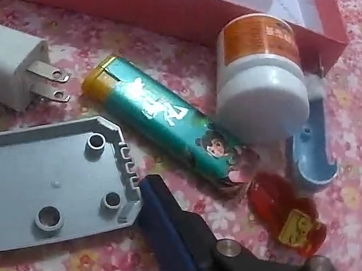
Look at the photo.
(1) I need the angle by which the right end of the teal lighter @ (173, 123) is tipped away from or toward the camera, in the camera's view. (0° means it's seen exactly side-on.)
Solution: Toward the camera by 5°.
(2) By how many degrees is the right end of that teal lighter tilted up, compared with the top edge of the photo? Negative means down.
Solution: -36
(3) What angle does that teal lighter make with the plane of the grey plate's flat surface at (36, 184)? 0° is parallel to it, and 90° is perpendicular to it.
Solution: 1°.
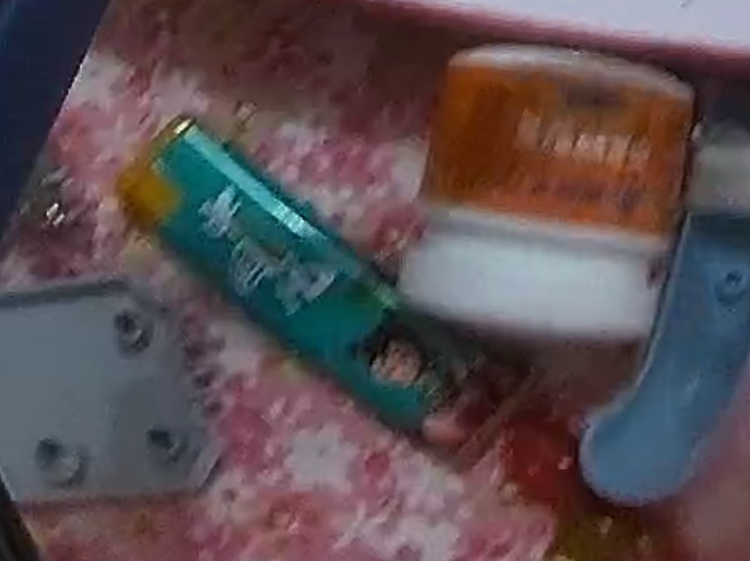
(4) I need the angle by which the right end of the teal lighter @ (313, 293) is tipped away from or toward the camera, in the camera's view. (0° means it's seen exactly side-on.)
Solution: Toward the camera by 9°.
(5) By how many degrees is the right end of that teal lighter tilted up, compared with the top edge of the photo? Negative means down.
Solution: -39
